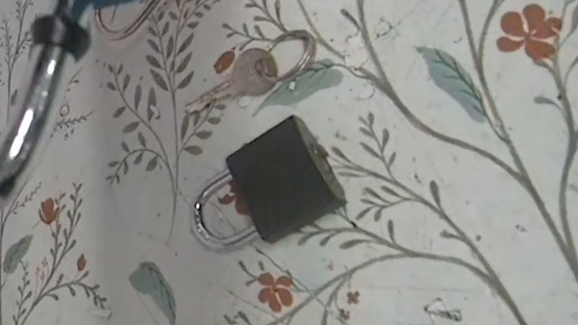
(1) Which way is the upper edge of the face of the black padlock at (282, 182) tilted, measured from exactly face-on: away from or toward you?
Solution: Away from me
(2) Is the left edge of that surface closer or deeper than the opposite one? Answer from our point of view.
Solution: Deeper
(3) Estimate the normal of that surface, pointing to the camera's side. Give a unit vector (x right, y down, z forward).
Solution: (-0.46, -0.17, -0.87)
